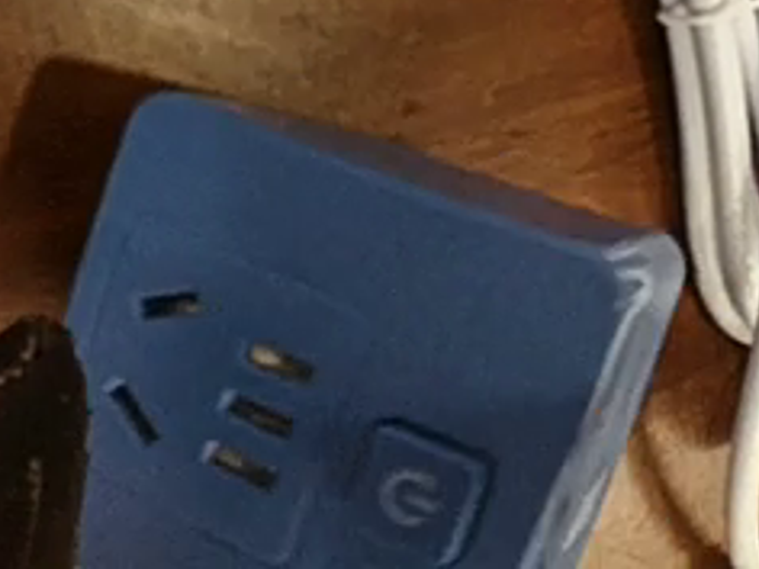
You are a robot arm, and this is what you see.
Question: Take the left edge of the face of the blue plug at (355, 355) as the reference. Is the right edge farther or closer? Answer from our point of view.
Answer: closer

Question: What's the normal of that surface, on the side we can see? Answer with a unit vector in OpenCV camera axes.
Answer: x=-0.39, y=0.07, z=-0.92

